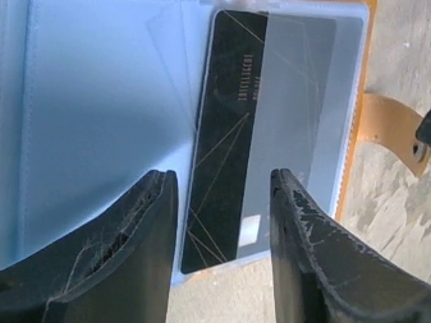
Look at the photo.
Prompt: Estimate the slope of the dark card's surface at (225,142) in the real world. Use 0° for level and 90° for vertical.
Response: 4 deg.

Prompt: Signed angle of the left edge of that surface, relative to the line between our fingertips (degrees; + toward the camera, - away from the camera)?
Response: 38

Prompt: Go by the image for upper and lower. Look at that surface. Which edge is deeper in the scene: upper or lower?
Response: Lower.

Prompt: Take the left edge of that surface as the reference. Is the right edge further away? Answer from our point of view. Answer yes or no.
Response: Yes.

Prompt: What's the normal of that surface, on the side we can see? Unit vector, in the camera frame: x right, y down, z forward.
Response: x=0.57, y=0.33, z=-0.76

